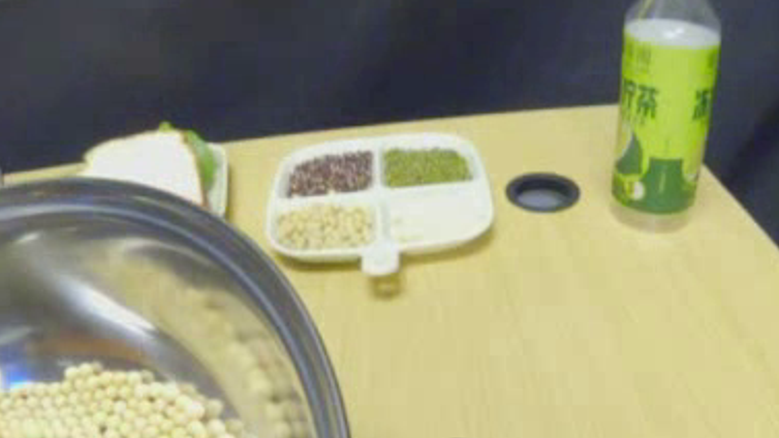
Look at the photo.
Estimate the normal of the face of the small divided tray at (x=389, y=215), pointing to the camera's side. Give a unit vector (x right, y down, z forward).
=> (-0.09, -0.81, -0.58)
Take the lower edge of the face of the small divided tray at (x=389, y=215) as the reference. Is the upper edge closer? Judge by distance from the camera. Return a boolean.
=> false
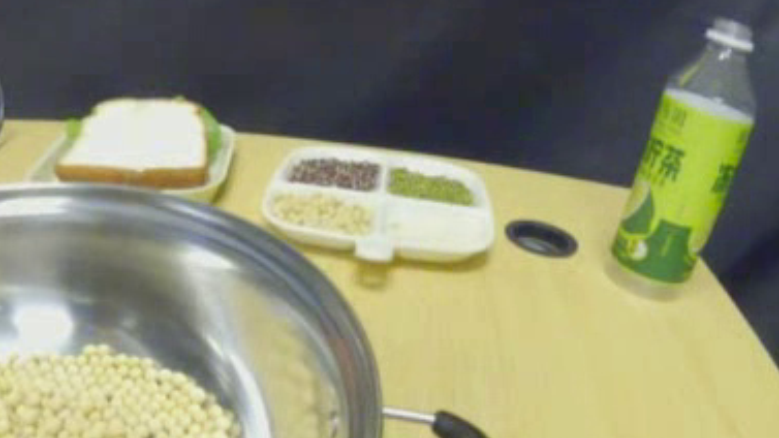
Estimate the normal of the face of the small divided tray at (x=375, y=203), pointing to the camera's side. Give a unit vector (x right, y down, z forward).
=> (0.14, -0.88, -0.46)
